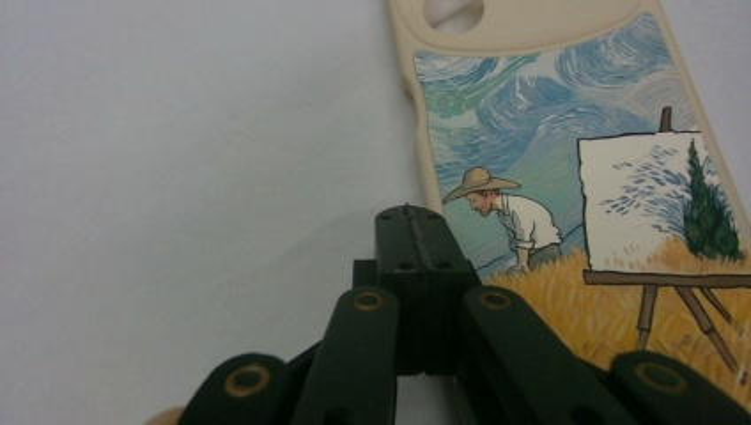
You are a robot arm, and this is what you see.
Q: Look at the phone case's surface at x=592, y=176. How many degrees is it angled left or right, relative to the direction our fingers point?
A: Left by 5 degrees.
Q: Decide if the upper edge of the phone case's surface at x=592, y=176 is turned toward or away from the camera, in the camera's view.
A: Away from the camera.
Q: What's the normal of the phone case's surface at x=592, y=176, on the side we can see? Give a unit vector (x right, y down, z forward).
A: (-0.07, -0.27, -0.96)
